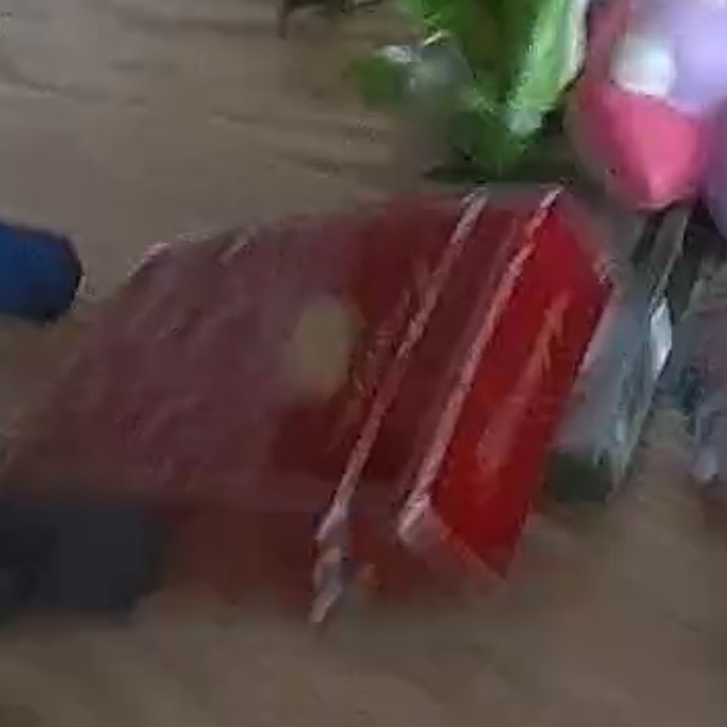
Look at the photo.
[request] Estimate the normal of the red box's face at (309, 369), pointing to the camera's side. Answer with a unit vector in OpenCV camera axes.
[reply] (-0.46, -0.59, -0.66)
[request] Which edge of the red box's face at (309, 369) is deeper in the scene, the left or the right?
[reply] Left
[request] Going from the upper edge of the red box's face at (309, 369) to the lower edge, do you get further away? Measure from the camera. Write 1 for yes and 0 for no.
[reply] 0
